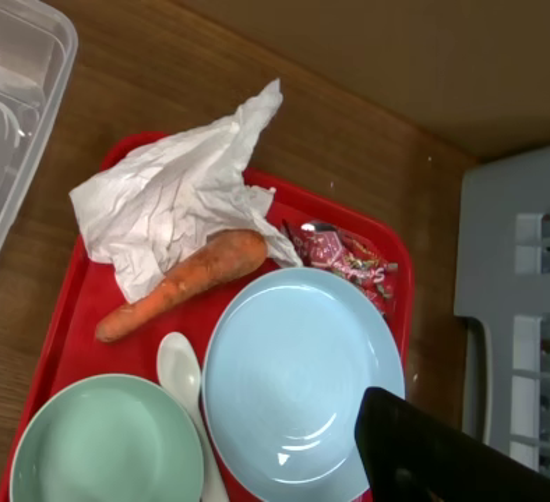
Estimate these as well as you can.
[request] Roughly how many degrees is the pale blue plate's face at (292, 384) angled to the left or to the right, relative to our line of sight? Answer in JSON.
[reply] {"direction": "right", "degrees": 36}
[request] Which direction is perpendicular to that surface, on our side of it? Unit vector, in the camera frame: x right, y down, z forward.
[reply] x=0.55, y=-0.17, z=-0.81
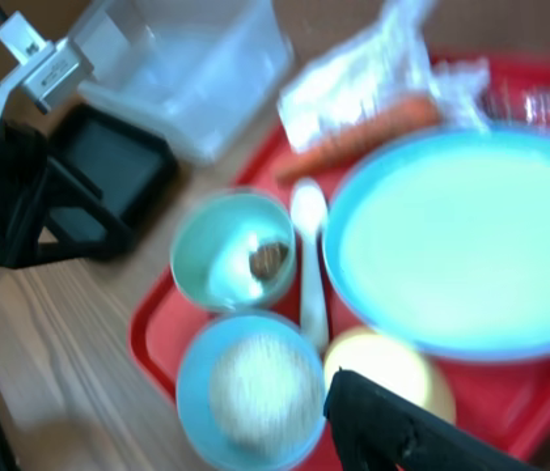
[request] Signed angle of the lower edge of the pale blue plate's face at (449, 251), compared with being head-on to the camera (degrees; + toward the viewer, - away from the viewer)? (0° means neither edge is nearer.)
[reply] 24
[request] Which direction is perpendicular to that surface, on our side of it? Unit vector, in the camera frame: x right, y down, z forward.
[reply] x=-0.29, y=-0.43, z=-0.85
